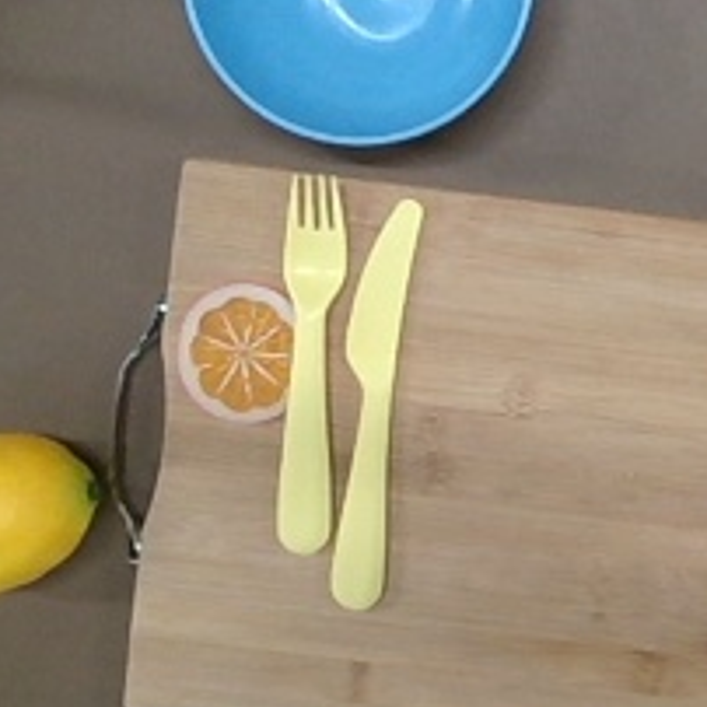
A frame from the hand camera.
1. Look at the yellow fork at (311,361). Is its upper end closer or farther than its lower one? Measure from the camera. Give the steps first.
Ends: upper (318,176); lower (304,551)
Axis, lower to upper (right, down, forward): (0.03, -0.99, -0.15)
Result: closer
